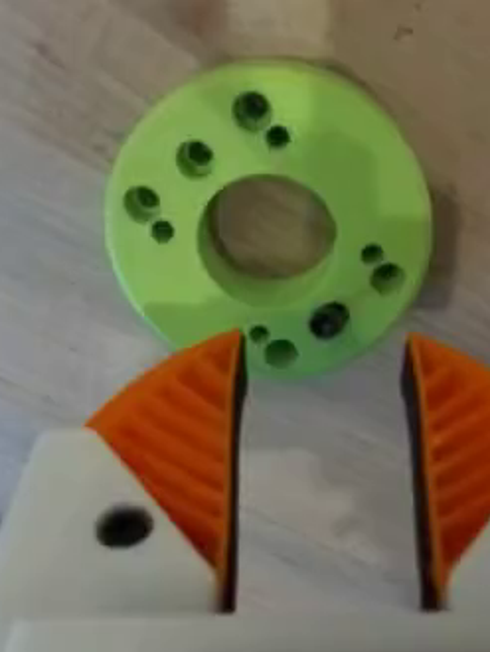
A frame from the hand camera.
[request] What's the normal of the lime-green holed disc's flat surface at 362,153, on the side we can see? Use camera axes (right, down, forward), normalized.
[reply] (-0.07, 0.46, -0.88)
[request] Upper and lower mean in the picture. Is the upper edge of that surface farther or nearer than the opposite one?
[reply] Nearer
